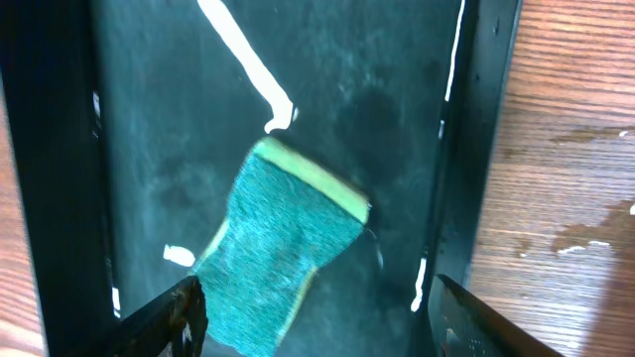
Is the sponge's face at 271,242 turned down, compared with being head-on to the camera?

yes

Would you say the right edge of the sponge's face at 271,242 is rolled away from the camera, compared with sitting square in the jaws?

no

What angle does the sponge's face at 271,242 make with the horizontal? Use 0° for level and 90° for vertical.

4°

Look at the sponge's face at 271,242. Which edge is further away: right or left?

left

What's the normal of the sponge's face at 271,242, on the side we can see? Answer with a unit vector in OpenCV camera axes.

[-0.15, 0.16, -0.98]

